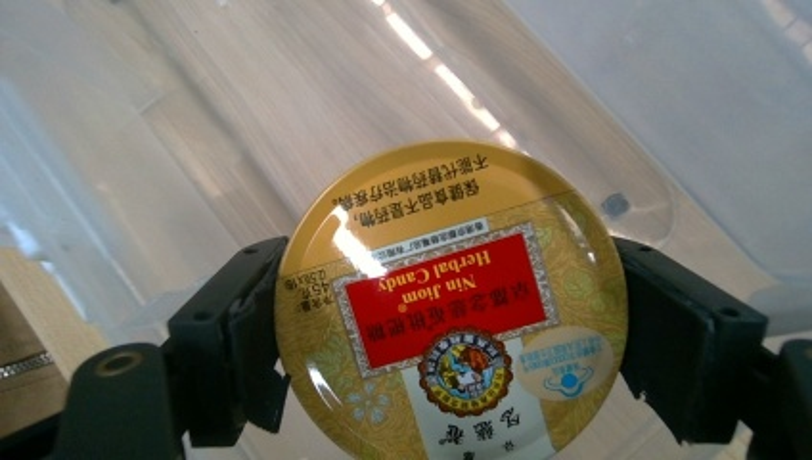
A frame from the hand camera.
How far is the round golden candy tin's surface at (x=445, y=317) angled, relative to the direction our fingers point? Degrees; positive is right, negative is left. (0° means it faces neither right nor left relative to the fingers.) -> -1
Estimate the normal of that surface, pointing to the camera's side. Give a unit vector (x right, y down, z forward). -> (-0.01, 0.02, -1.00)
